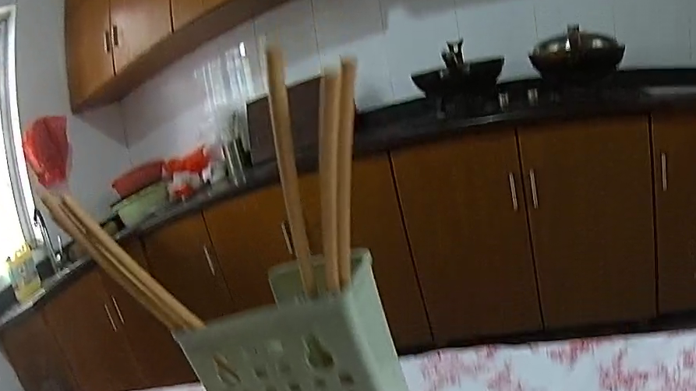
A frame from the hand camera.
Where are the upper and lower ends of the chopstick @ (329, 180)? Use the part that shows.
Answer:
(333, 69) and (334, 292)
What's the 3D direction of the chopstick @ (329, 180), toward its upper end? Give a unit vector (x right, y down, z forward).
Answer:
[-0.02, -0.83, -0.56]
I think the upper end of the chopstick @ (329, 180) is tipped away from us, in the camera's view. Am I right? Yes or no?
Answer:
No
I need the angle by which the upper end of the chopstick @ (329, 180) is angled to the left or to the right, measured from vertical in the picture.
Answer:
0°
